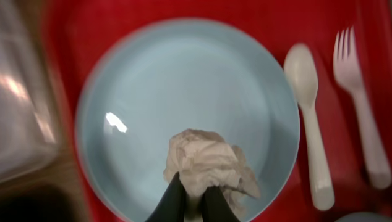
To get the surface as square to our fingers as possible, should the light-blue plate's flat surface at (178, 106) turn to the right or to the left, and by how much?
turn it 4° left

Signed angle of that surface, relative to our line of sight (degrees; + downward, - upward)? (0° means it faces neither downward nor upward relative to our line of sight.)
2

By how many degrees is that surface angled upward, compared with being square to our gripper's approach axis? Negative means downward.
23

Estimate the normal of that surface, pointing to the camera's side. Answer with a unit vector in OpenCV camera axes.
[0.06, 0.05, -1.00]

